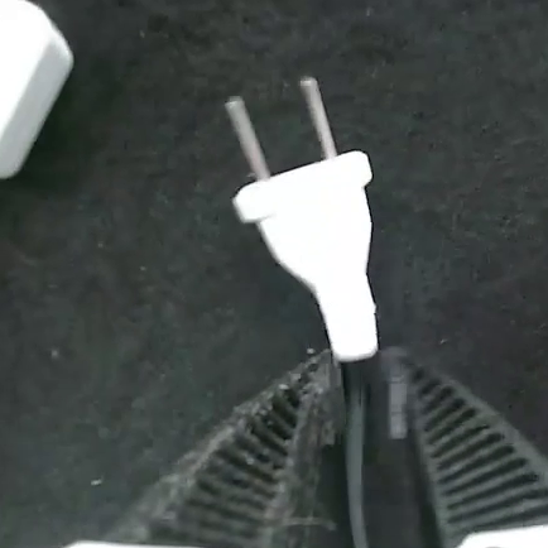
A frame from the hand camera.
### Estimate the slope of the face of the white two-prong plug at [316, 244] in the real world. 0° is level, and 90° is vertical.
21 deg

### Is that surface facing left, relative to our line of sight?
yep

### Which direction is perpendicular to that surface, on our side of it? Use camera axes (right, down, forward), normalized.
x=-0.23, y=0.02, z=-0.97

